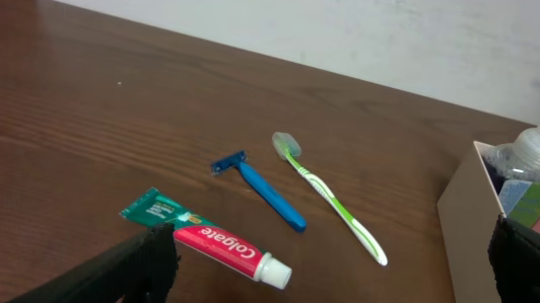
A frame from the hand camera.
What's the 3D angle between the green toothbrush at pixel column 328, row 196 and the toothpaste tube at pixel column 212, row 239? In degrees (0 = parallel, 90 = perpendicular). 27°
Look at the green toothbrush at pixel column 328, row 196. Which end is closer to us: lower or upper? the lower end
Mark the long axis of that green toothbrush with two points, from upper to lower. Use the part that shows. column 273, row 134 and column 387, row 263
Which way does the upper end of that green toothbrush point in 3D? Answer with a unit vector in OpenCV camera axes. (-0.49, -0.60, 0.63)
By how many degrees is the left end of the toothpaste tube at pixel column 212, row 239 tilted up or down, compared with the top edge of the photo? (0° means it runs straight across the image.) 30° up
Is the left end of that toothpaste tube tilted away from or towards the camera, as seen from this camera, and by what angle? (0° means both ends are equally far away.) 27° away from the camera
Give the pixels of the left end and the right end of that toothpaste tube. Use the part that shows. column 134, row 194 and column 287, row 282
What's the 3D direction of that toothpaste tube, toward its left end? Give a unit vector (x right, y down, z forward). (-0.83, -0.38, 0.41)
